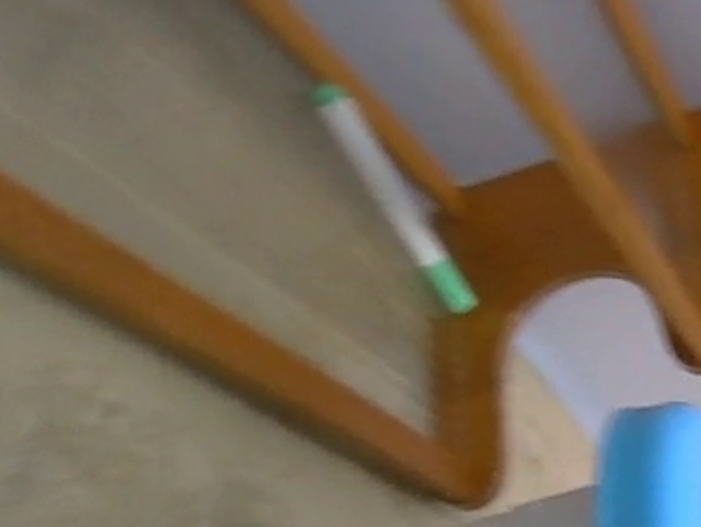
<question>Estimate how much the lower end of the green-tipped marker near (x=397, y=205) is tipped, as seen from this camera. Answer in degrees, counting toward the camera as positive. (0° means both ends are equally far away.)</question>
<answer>-20</answer>
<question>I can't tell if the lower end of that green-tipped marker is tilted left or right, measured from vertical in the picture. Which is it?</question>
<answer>right</answer>
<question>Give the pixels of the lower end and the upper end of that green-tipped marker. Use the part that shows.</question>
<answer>(x=467, y=313) and (x=320, y=85)</answer>
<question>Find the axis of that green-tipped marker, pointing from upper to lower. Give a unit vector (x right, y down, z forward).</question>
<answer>[0.52, 0.78, 0.35]</answer>
